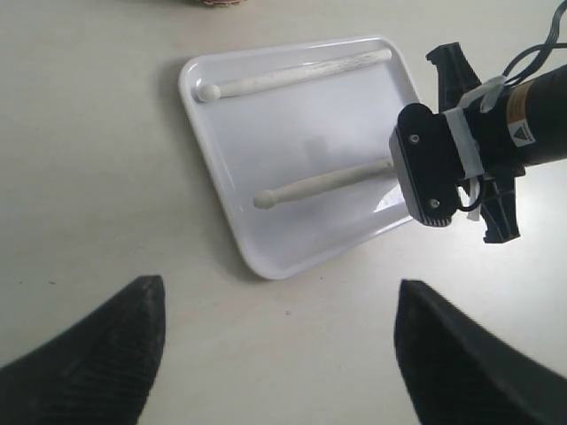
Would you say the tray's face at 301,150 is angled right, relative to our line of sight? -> Yep
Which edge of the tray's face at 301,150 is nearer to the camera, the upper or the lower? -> The lower edge
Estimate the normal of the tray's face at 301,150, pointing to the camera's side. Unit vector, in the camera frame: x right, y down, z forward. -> (0.46, -0.21, -0.86)
